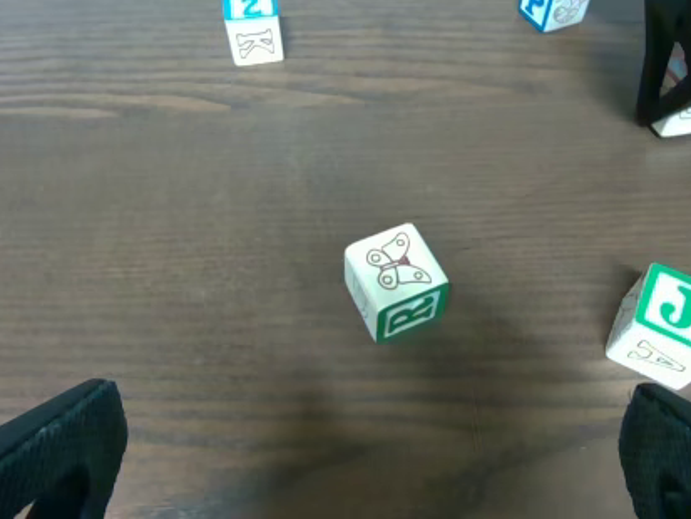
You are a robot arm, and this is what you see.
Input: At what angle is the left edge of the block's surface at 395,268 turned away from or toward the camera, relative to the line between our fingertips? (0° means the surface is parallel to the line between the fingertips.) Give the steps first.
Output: Normal (right, down, forward): x=-0.06, y=-0.51, z=-0.86
Line between the fingertips: x=1.00, y=0.01, z=-0.04
Result: 2° away
